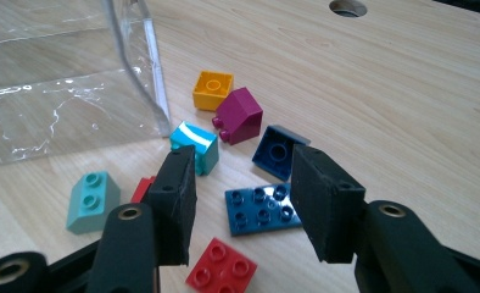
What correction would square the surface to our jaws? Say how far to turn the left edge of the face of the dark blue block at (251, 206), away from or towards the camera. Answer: Turn it towards the camera by 2°
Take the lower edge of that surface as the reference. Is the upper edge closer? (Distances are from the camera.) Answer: No
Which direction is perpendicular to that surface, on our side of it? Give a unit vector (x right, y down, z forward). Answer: (0.04, -0.53, -0.85)
